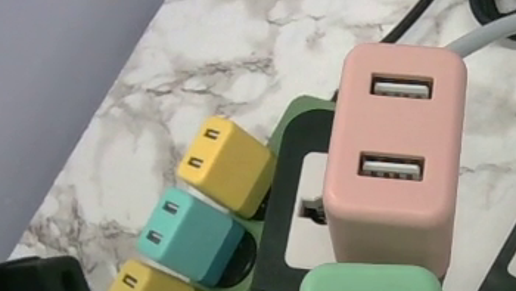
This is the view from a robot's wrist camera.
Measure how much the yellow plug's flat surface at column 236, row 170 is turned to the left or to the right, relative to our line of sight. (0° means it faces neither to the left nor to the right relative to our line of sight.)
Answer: right by 36 degrees
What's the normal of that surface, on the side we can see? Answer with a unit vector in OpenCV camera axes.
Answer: (0.60, 0.16, -0.78)
